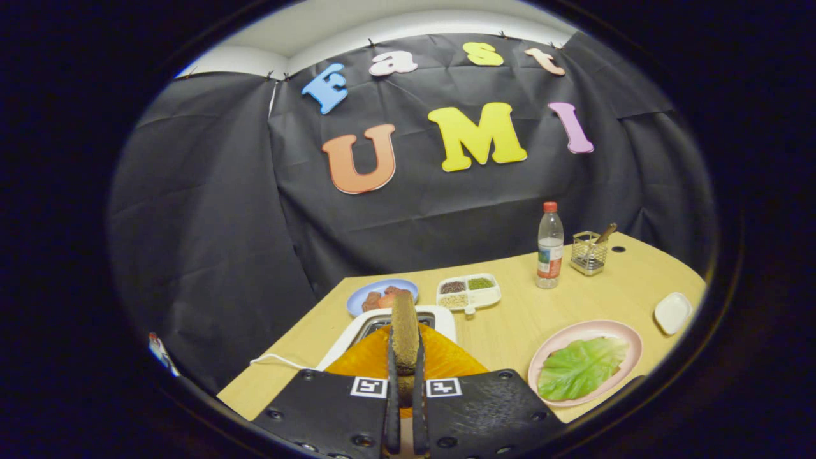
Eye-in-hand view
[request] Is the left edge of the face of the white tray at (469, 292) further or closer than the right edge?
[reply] further
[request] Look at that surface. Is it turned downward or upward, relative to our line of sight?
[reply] upward
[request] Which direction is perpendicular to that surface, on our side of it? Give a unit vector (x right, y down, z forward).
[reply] (-0.26, -0.95, -0.19)
